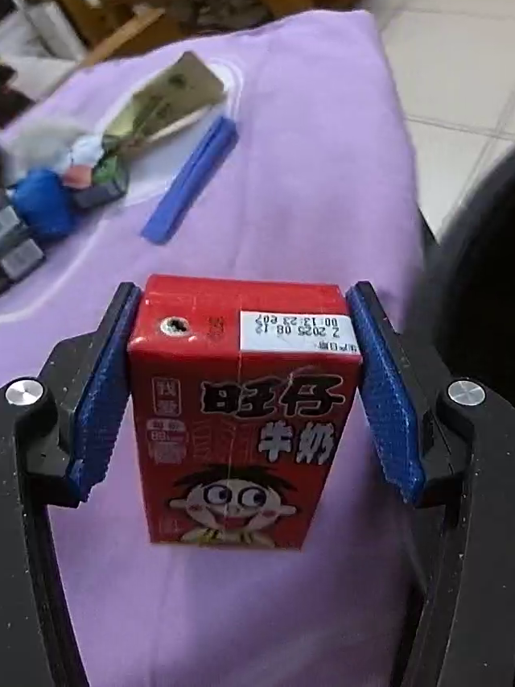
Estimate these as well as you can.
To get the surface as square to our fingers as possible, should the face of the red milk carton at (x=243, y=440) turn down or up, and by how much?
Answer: Turn it up by 3°.
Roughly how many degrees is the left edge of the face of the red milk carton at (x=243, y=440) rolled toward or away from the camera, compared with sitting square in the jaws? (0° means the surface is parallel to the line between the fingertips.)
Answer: Toward by 1°.
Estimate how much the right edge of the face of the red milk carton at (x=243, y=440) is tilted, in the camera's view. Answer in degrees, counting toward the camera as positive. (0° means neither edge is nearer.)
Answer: -3
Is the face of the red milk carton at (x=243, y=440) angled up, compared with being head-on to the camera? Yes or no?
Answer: No.
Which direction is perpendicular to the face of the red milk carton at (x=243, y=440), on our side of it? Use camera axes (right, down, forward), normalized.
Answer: [0.06, 0.60, -0.80]
